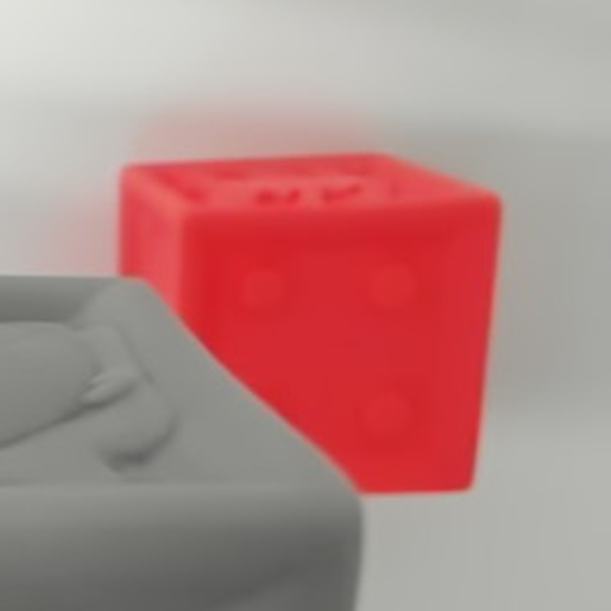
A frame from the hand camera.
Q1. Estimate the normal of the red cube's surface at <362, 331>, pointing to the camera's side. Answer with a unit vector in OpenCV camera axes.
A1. (0.32, 0.25, -0.92)

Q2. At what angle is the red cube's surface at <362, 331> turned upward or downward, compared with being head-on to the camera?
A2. Down by 17°

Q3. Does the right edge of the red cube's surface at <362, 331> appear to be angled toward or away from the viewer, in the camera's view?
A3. Away

